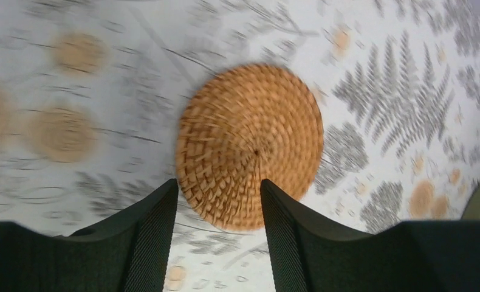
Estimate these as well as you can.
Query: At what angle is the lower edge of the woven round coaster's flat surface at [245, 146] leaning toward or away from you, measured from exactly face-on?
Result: 10° away
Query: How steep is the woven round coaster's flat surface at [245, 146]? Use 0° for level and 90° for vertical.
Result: 2°
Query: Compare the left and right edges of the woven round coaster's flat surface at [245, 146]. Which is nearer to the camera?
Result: left
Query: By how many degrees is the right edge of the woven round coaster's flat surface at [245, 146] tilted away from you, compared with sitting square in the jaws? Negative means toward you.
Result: 23
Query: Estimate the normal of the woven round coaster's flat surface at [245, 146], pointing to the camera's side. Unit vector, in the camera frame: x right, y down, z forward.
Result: (0.45, 0.15, -0.88)
